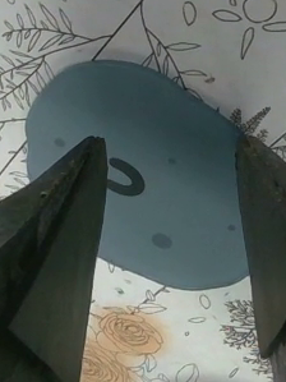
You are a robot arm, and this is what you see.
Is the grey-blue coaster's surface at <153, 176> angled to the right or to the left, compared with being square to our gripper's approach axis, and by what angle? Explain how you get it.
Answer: Normal (right, down, forward): x=-0.34, y=0.66, z=-0.67
Fingers: x=0.03, y=-0.88, z=0.48
Result: Left by 18°.
